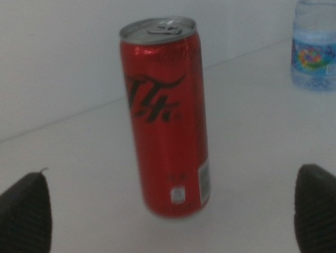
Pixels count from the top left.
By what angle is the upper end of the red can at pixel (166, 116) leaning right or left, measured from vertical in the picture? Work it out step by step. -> Ends: upper (153, 18); lower (179, 217)
Result: left by 7°
